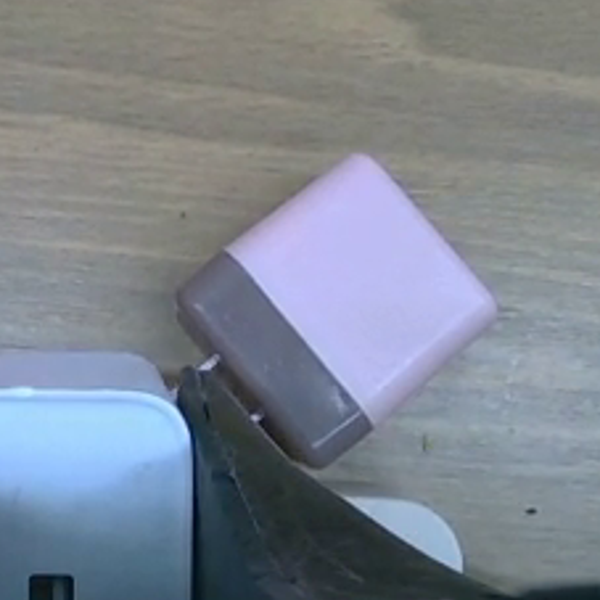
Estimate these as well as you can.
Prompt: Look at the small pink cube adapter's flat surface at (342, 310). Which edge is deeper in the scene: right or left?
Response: Right.

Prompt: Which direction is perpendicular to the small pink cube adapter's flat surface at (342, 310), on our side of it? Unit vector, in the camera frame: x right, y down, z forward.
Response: (0.16, -0.13, -0.98)

